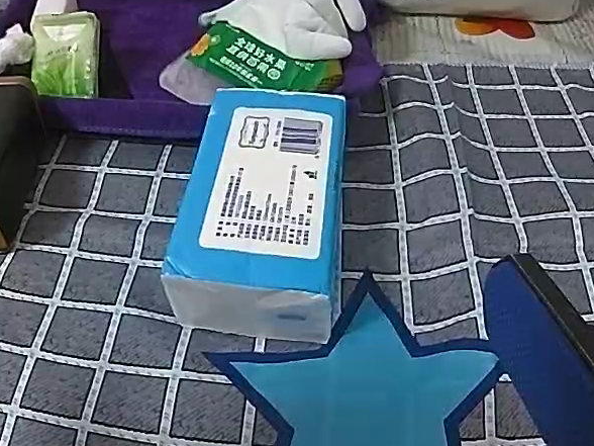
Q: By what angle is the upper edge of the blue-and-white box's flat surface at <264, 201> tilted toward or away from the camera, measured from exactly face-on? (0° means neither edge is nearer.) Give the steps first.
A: Normal (right, down, forward): [0.01, -0.62, -0.78]
Result: 40 deg away.
